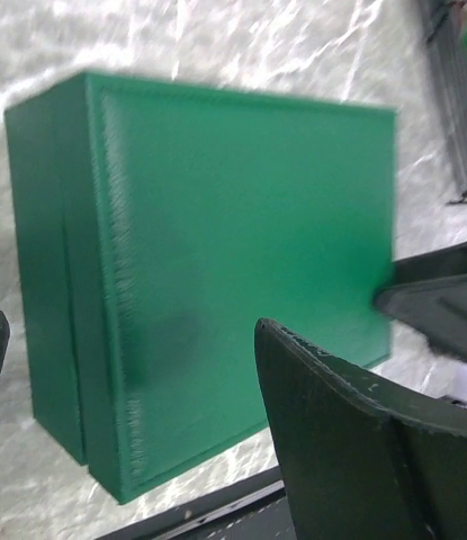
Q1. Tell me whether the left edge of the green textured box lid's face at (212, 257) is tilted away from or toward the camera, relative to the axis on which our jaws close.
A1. toward

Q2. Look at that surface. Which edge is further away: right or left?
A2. right

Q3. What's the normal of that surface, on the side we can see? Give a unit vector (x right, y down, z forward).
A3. (0.73, 0.09, -0.68)

